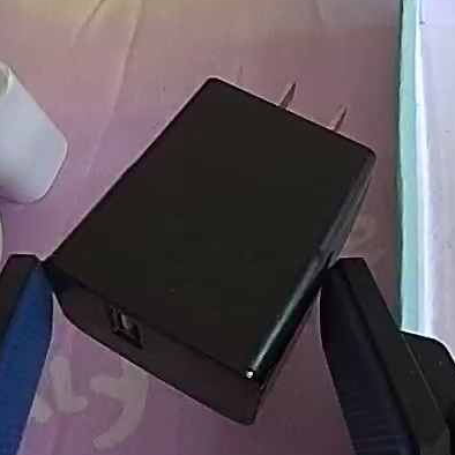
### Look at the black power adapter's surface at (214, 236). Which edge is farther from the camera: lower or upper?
upper

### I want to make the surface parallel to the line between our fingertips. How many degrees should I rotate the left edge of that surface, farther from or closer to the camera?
turn it closer to the camera by 6 degrees

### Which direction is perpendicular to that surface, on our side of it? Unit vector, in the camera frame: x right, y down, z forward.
x=-0.05, y=-0.52, z=-0.86

